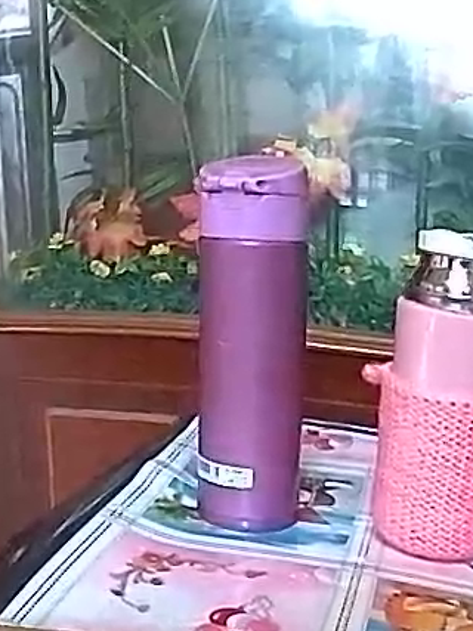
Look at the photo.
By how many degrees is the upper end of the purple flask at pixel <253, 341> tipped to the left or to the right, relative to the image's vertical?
1° right
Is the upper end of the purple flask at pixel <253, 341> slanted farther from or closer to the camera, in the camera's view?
closer
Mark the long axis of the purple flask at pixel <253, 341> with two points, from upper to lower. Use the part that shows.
<253, 154> and <247, 529>
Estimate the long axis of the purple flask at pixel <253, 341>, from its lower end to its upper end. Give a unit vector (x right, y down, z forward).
[0.03, -0.99, -0.13]
